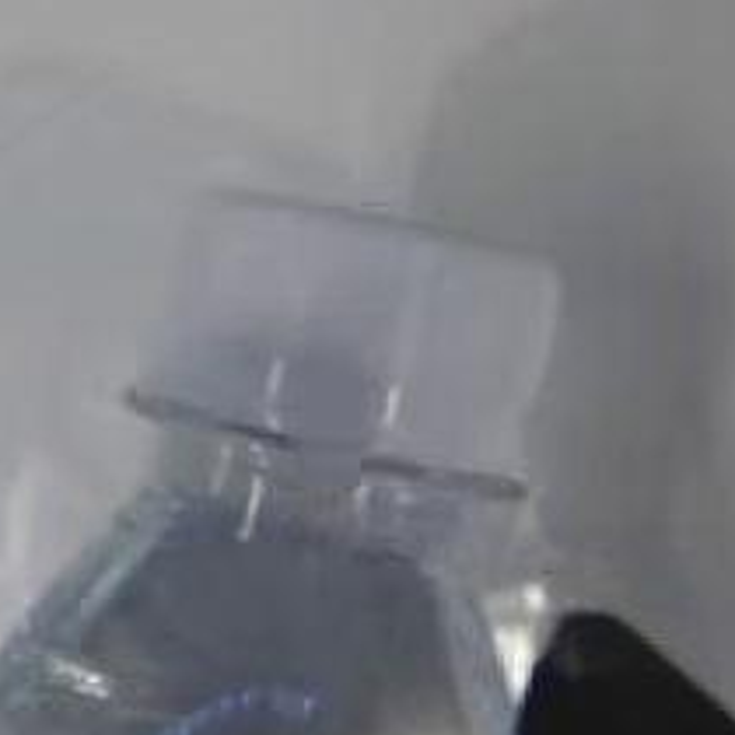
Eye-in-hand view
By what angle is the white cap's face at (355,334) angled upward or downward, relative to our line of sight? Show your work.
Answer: Normal (right, down, forward): [-0.15, -0.02, -0.99]
Result: upward by 2 degrees
